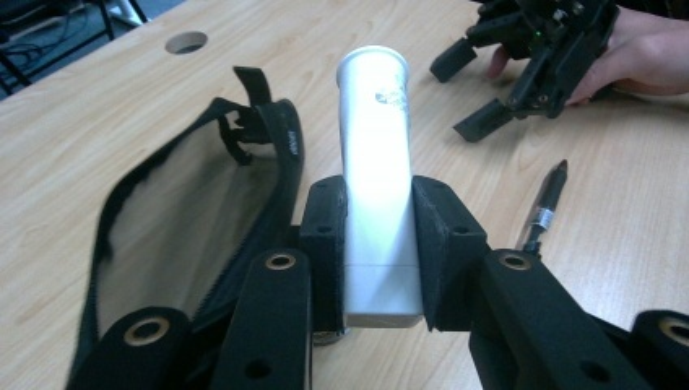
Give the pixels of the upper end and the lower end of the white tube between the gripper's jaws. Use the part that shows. (x=369, y=46) and (x=386, y=327)
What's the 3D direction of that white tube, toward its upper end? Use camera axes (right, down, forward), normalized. (-0.01, -0.88, 0.47)
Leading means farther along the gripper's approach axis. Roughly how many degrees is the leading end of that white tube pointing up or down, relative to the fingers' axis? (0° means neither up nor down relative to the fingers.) 44° up
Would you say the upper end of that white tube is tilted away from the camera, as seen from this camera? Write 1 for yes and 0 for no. 1
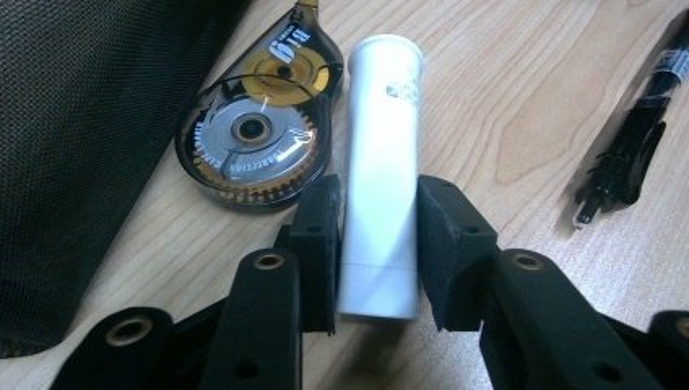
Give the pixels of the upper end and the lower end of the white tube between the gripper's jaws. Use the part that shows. (x=388, y=34) and (x=379, y=317)
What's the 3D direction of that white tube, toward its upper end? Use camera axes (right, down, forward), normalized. (0.06, -0.96, 0.27)
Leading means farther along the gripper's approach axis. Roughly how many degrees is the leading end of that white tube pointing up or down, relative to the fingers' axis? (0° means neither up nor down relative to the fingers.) 56° up
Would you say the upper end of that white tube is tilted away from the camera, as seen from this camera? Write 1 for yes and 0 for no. 1
